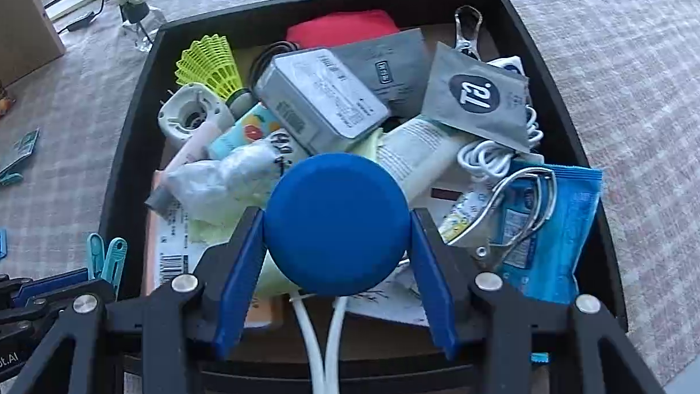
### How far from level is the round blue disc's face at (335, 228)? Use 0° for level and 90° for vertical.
20 degrees

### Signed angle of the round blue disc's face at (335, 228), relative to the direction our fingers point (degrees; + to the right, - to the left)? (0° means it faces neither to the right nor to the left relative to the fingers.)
-2

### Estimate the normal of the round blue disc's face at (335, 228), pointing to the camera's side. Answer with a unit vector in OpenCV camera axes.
x=0.01, y=-0.04, z=-1.00

